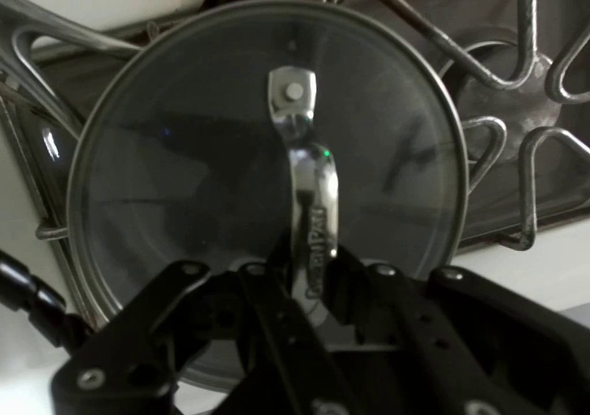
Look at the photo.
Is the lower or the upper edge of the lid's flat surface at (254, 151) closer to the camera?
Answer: upper
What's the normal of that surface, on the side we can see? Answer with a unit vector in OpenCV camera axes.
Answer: (0.22, 0.30, -0.93)
